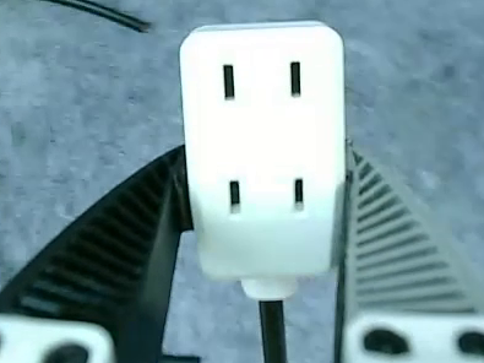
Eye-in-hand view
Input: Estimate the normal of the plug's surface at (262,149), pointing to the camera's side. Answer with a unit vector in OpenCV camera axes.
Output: (-0.05, 0.41, -0.91)
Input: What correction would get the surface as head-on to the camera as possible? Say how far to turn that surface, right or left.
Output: turn it 1° right
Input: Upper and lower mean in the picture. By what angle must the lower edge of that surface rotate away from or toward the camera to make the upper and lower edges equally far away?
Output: turn it 21° toward the camera
